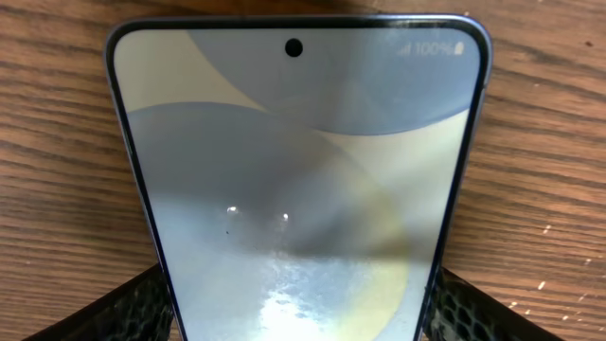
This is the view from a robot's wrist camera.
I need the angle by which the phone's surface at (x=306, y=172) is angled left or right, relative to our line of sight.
1 deg left.
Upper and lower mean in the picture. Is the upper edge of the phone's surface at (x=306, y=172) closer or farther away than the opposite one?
Closer.
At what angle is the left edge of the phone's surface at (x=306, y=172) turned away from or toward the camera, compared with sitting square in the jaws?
1 deg away.
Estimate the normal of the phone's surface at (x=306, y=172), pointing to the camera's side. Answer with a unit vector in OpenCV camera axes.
[-0.03, 0.43, -0.90]
